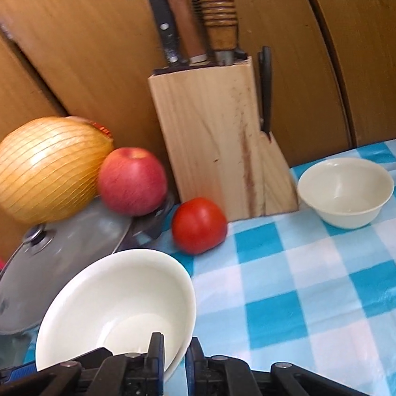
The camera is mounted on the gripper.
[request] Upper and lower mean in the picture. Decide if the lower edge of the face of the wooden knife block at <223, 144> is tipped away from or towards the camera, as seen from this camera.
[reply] away
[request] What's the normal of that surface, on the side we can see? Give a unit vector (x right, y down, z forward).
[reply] (-0.18, 0.57, -0.80)
